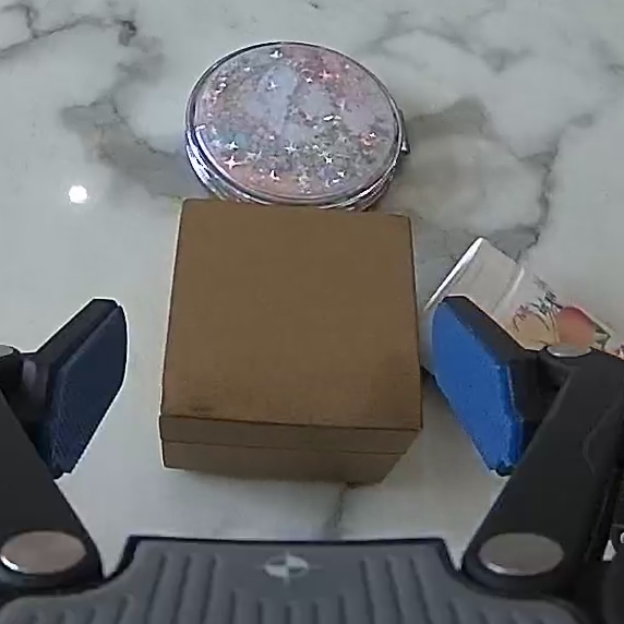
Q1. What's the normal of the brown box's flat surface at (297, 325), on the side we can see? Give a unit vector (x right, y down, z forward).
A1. x=0.13, y=-0.43, z=-0.89

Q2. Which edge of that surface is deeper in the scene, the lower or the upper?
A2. Upper.

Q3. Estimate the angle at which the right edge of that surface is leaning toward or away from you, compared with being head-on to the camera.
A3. 7° away.

